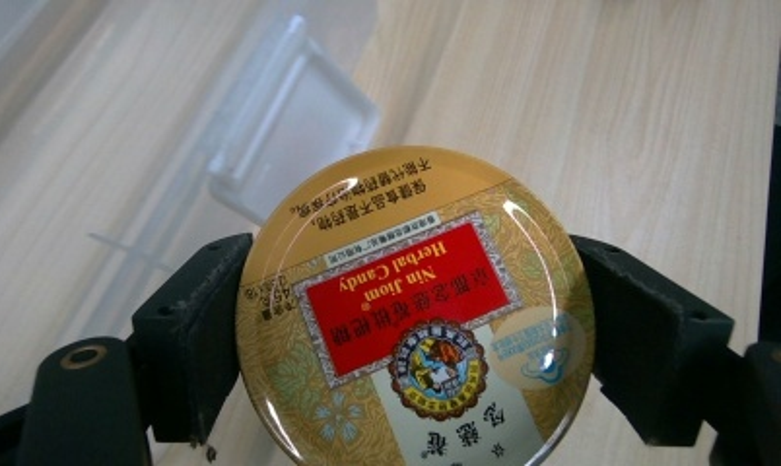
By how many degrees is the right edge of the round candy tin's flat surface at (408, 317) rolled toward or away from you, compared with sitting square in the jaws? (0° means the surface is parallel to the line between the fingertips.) 1° away.
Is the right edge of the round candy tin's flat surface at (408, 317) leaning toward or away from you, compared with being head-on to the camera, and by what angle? 6° away.
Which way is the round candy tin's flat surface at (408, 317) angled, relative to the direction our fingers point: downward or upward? Up.
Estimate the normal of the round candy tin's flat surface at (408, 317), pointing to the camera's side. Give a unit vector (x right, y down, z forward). (0.06, -0.19, -0.98)
